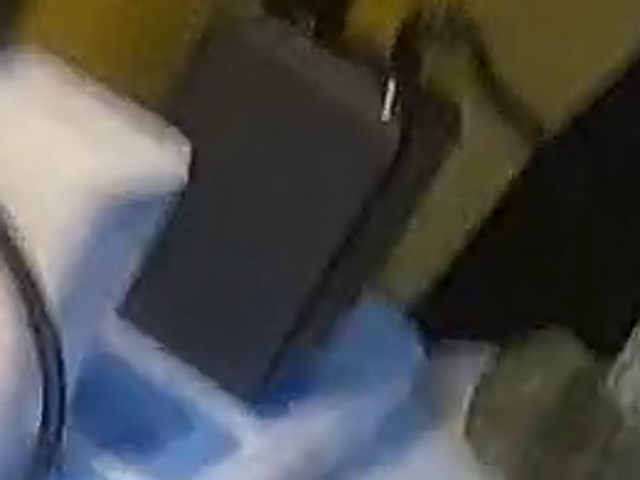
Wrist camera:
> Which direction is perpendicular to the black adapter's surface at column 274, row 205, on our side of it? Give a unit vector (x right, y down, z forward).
(-0.31, 0.17, -0.93)
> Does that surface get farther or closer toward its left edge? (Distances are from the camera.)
farther
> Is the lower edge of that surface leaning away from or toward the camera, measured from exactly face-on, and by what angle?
9° away
